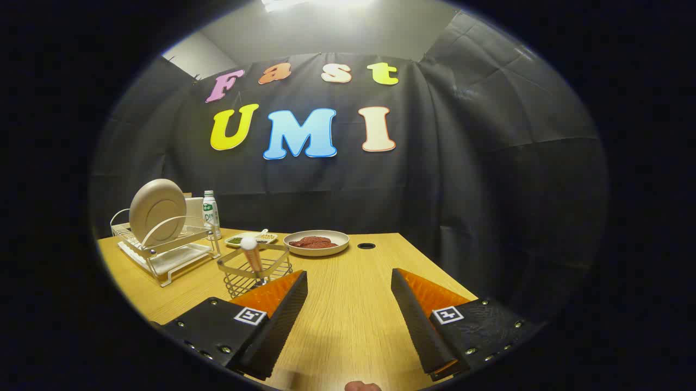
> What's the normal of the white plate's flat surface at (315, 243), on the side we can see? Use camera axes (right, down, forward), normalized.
(-0.04, -1.00, -0.04)
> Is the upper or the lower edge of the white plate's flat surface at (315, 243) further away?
Upper
